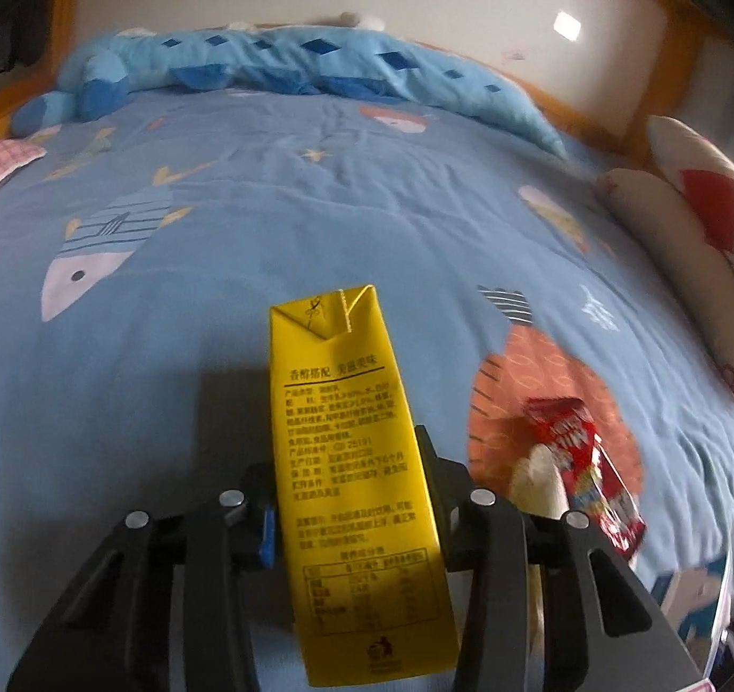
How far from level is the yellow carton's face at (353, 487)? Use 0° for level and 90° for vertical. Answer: 14 degrees
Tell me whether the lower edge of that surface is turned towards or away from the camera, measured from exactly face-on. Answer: Towards
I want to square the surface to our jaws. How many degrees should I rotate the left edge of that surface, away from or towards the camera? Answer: Turn it 4 degrees towards the camera
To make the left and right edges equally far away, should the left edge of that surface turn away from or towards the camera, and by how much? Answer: Turn it 4 degrees towards the camera
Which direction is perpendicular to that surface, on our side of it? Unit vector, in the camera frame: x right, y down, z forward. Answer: [-0.03, -0.55, -0.84]
